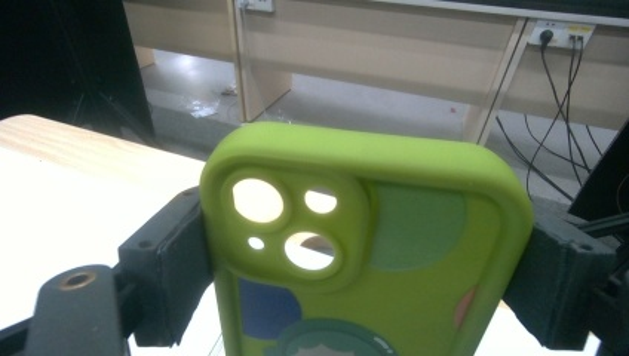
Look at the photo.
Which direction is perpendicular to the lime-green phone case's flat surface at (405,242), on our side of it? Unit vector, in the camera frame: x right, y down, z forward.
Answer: [-0.14, 0.39, -0.91]
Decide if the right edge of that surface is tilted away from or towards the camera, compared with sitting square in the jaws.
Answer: Towards.
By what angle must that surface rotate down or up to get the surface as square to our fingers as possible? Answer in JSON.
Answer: {"turn": "up", "degrees": 5}
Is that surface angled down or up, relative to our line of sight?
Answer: Down.
